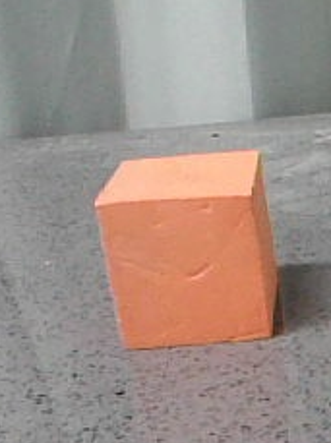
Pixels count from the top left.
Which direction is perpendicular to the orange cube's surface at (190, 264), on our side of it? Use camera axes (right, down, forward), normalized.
[-0.14, 0.34, -0.93]
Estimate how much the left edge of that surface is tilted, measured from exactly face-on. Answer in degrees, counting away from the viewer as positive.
7
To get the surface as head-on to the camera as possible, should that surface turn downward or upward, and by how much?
Turn it up by 23 degrees
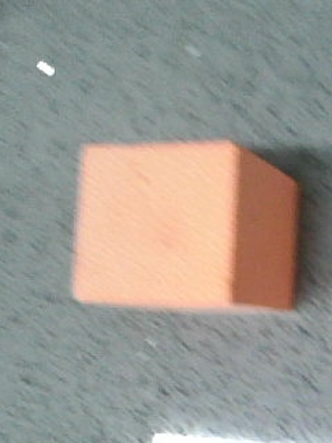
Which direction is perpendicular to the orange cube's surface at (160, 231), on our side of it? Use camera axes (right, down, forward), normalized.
[-0.50, -0.19, -0.85]
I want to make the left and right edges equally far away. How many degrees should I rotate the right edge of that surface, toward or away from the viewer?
Turn it away from the viewer by 31 degrees
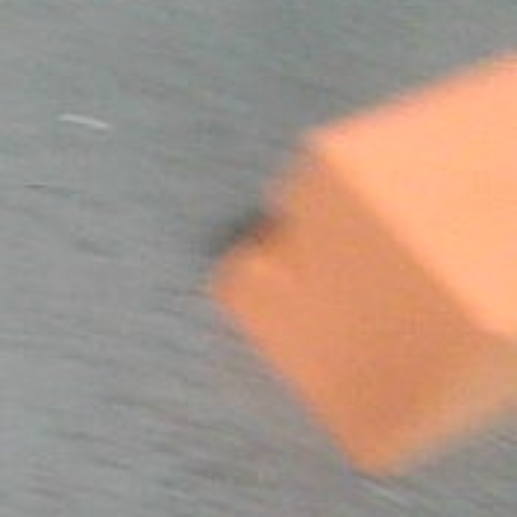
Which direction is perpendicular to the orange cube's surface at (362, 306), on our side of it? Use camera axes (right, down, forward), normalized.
[-0.74, 0.36, -0.57]
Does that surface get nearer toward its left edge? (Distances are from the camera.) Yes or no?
No
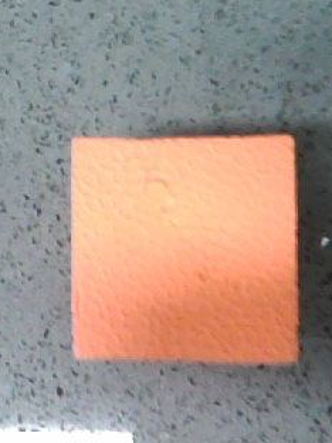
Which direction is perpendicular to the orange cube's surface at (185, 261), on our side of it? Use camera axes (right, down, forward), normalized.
[-0.02, -0.12, -0.99]
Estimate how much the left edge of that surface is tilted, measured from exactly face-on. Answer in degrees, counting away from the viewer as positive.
0
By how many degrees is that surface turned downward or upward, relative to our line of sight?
Up by 4 degrees
